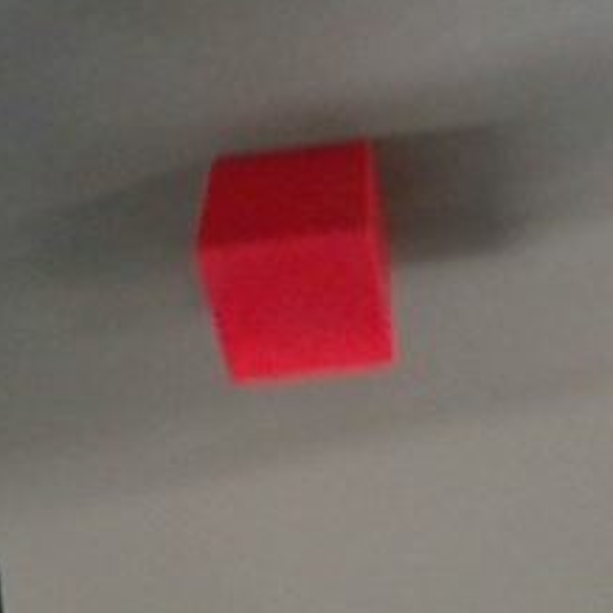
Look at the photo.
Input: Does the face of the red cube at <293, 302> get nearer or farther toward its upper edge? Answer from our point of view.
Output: Nearer
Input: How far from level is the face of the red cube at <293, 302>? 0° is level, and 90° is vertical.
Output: 6°
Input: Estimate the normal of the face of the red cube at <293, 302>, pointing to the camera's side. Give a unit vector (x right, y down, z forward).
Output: [-0.06, 0.54, -0.84]
